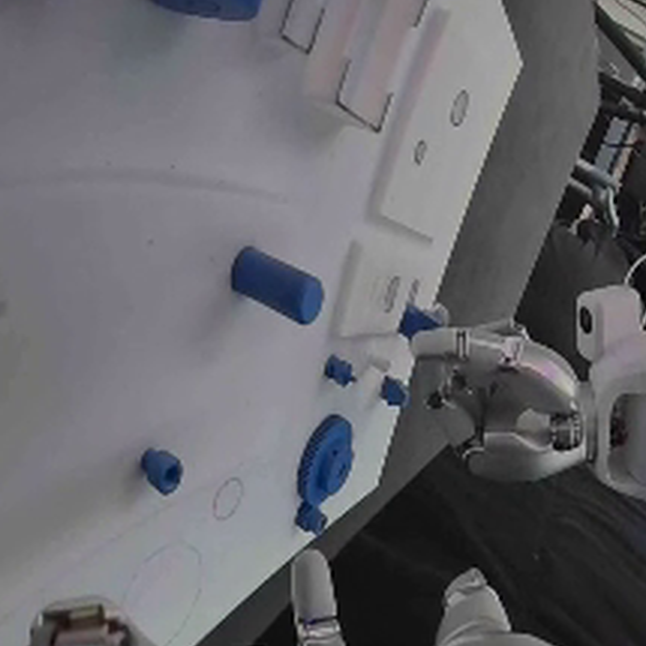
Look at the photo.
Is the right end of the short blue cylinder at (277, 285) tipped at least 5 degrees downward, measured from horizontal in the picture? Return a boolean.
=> True
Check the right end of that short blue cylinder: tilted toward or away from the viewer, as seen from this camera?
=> Toward
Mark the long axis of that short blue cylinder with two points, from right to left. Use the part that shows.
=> (320, 307) and (233, 264)
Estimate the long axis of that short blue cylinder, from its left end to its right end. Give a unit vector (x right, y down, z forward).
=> [0.79, 0.37, -0.49]
